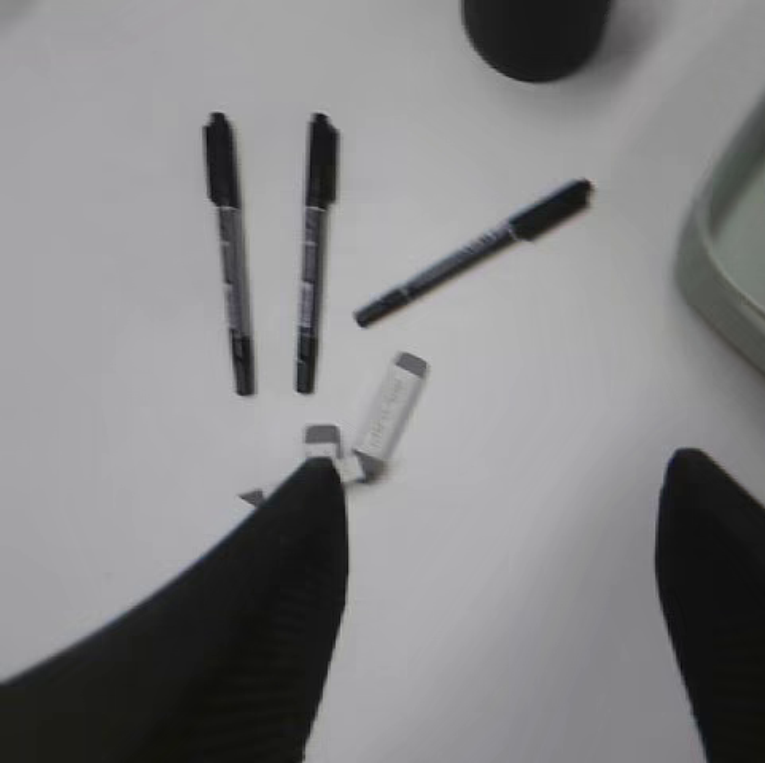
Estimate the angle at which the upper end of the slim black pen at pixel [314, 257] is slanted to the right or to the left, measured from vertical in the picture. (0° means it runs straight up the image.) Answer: 5 degrees right.
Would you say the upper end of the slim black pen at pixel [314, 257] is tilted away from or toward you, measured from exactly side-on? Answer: Away.
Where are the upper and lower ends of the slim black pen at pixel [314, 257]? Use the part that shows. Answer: [326, 115] and [303, 393]
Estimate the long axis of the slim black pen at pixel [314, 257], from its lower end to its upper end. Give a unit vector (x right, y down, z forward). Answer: (0.07, -0.99, 0.10)
